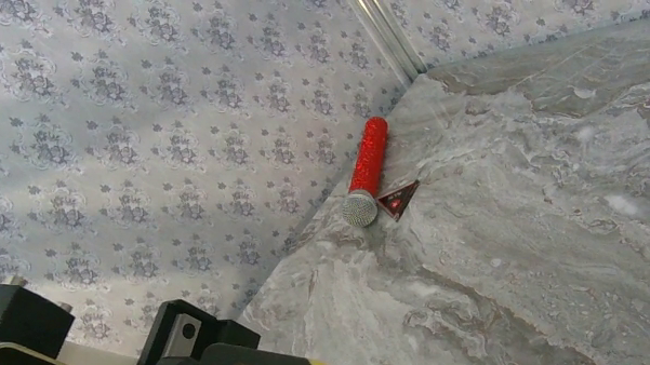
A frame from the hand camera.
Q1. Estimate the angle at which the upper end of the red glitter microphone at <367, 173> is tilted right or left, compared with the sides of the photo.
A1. Right by 12°

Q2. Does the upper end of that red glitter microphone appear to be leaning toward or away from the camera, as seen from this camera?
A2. Away from the camera

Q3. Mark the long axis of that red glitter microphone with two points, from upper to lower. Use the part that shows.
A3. <378, 117> and <355, 226>

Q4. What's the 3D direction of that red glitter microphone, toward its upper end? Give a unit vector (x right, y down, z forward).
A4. (0.20, -0.64, 0.74)

